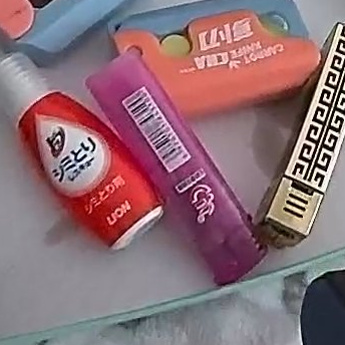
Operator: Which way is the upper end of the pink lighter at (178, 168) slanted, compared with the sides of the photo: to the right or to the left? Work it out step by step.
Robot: Ends: upper (110, 62); lower (244, 275)
Result: To the left.
